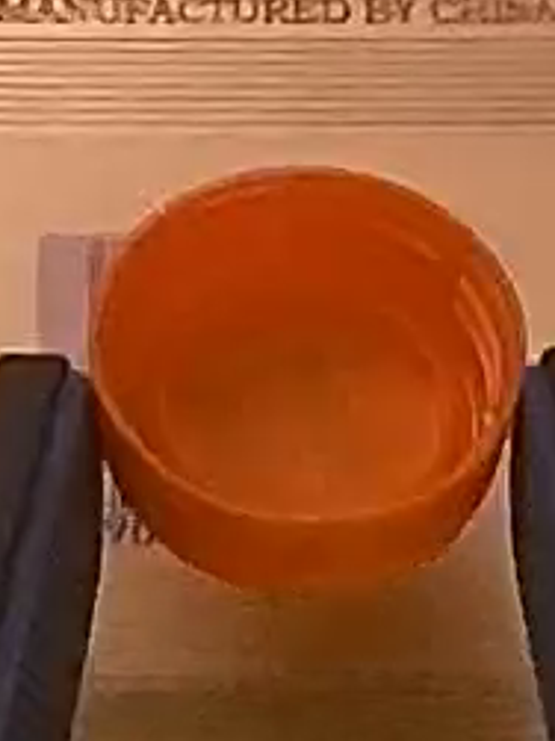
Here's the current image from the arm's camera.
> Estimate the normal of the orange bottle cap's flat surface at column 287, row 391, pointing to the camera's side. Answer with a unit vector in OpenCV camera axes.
(0.02, -0.25, -0.97)
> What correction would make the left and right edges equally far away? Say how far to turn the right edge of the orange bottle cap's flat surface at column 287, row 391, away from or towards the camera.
Turn it 2 degrees towards the camera
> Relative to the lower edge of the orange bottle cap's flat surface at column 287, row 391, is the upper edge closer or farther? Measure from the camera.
Farther
